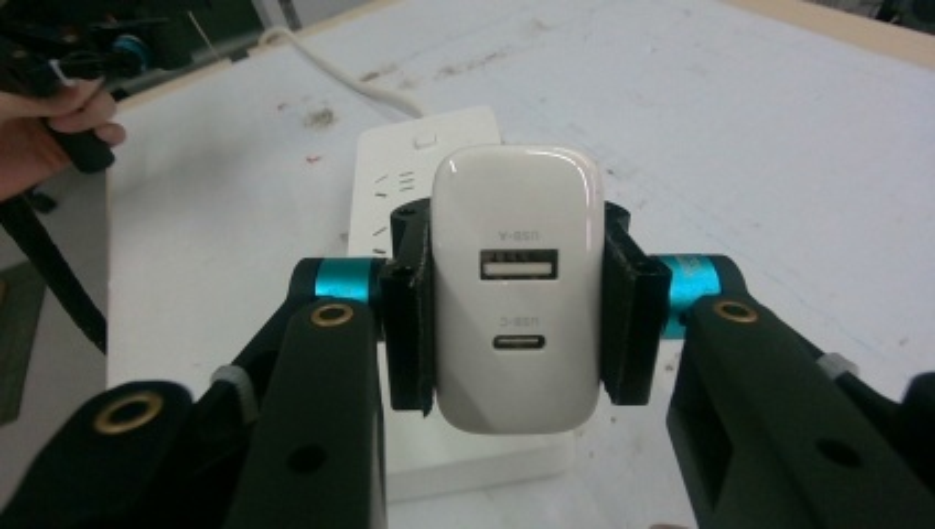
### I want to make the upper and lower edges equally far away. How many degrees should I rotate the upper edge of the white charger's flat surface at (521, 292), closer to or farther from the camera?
turn it 10° farther from the camera

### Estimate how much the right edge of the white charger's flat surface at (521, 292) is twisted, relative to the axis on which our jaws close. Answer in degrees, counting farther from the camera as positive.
-4

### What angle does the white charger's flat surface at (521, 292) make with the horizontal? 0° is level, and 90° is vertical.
48°

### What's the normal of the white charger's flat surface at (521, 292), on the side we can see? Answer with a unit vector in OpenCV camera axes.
(-0.07, 0.12, -0.99)

